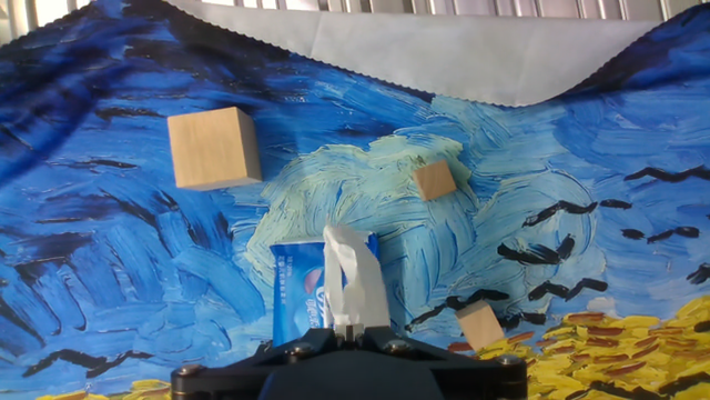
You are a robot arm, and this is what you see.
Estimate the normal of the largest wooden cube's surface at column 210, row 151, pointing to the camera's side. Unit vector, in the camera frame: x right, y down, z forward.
(-0.02, -0.03, -1.00)
